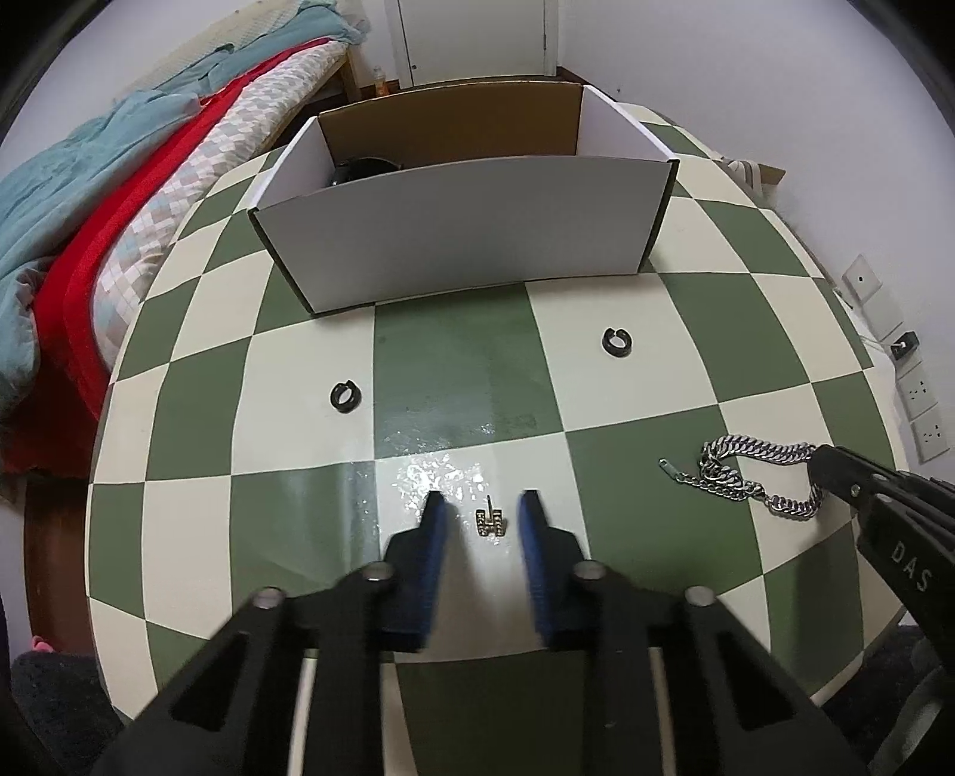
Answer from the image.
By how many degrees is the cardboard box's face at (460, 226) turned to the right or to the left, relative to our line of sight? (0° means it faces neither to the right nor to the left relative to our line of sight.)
right by 6 degrees
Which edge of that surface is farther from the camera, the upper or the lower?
lower
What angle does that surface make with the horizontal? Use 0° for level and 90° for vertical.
90 degrees
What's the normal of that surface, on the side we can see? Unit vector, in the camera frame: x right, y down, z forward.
x=0.12, y=0.88, z=-0.47
